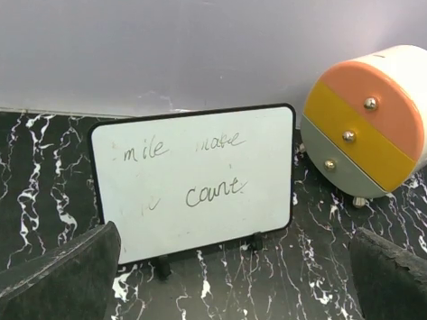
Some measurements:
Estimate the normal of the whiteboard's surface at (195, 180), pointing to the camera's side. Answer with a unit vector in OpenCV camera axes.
(0.34, 0.27, -0.90)
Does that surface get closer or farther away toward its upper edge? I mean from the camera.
closer
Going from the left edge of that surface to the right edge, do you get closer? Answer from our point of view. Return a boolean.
false
